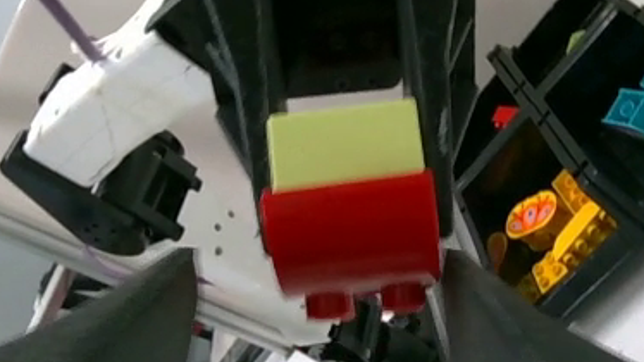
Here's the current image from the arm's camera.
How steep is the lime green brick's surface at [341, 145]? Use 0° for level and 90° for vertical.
59°
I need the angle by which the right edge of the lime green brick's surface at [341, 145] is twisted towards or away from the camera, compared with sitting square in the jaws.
5° towards
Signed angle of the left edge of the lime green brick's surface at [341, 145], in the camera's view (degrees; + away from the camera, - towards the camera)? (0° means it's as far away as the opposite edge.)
6
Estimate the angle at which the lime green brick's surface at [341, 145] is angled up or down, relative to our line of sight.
16° up
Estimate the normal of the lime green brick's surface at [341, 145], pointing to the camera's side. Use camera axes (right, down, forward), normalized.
x=-0.13, y=-0.23, z=-0.96
